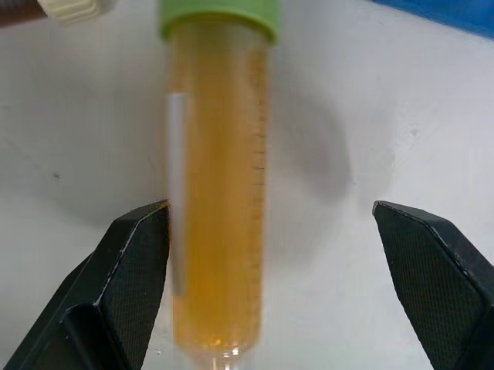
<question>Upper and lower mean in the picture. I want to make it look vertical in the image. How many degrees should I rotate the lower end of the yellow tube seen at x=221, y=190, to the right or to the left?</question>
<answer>turn it 3° to the left</answer>
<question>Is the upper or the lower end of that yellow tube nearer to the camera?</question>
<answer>the upper end</answer>
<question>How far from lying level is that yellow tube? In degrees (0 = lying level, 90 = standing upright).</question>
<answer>7°</answer>
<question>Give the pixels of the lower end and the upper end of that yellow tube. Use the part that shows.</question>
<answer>x=229, y=368 and x=213, y=15</answer>
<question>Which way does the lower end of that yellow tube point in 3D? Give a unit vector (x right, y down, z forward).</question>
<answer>(0.03, 0.98, 0.21)</answer>
